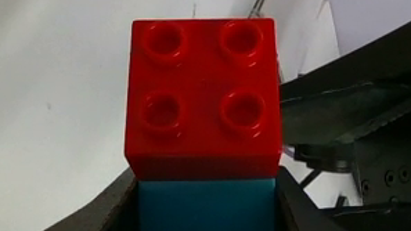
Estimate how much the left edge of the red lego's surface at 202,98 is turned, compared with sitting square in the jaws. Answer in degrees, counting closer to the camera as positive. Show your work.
Normal (right, down, forward): (-0.03, -0.34, -0.94)
Line between the fingertips: (1.00, 0.01, -0.05)
Result: 1
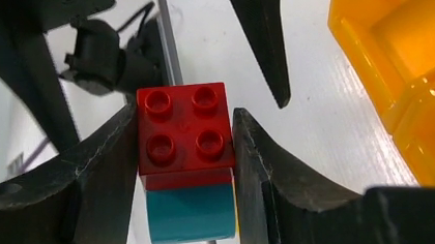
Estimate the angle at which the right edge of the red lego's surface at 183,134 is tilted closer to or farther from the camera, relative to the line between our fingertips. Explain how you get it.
Normal (right, down, forward): (0.02, -0.47, -0.88)
Line between the fingertips: (1.00, 0.00, 0.03)
Result: 0 degrees
